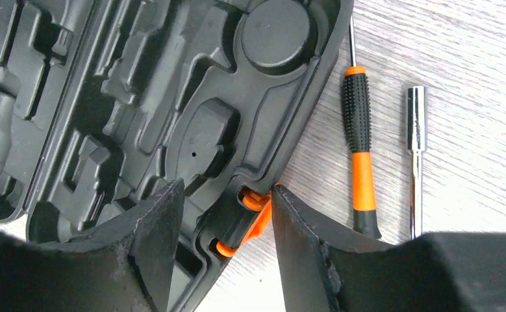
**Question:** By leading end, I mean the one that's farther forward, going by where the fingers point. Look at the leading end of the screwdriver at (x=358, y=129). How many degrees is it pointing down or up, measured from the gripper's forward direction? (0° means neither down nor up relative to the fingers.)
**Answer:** Up by 39 degrees

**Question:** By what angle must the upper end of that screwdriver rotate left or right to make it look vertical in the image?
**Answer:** Turn it right by 4 degrees

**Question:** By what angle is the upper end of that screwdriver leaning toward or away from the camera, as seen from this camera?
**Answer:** Away by 4 degrees

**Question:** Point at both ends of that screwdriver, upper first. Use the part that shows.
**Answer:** (x=349, y=17) and (x=365, y=237)

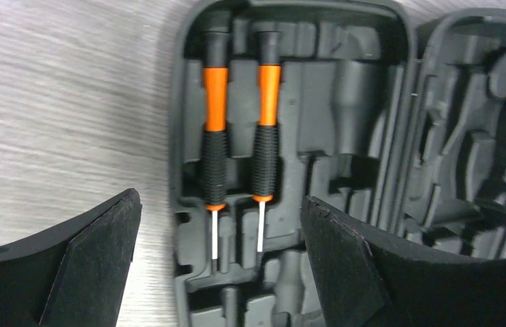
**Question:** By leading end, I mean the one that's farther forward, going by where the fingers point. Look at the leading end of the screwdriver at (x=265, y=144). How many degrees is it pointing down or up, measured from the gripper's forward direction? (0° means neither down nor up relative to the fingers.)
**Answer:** Up by 58 degrees

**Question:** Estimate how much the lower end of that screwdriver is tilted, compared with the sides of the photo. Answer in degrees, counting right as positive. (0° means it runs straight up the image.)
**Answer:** -3

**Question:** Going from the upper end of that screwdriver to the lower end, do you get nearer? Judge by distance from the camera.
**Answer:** No

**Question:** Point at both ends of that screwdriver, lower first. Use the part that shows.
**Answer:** (x=259, y=252) and (x=271, y=31)

